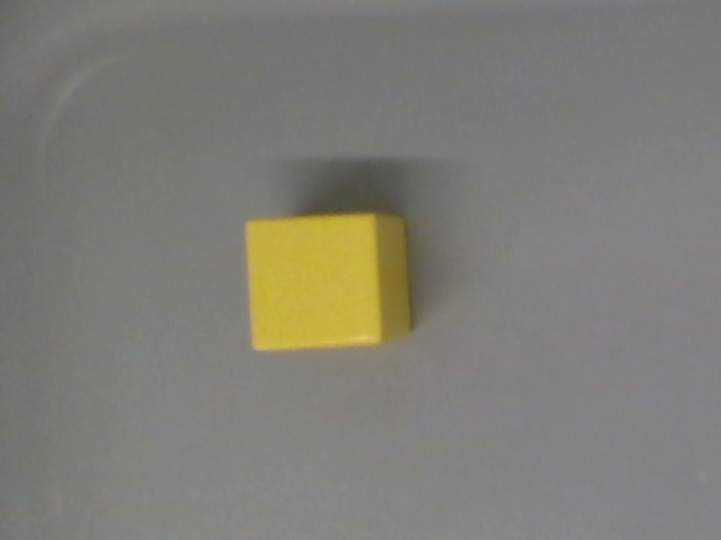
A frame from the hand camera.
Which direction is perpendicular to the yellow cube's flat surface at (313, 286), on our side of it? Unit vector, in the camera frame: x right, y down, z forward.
(-0.22, -0.01, -0.98)
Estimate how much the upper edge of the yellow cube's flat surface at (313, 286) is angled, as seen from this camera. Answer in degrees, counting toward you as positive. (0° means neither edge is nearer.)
0
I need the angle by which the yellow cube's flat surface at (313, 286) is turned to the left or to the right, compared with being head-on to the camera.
Left by 14 degrees.
